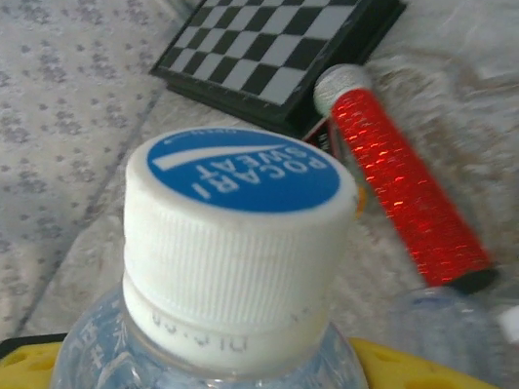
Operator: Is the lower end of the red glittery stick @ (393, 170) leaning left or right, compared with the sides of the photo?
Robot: right
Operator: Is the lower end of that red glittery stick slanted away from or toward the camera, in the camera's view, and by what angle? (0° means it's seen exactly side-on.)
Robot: 37° toward the camera
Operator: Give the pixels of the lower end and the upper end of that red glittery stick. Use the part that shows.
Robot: (462, 279) and (329, 70)
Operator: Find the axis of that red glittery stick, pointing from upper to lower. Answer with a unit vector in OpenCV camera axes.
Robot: x=0.24, y=0.74, z=-0.63
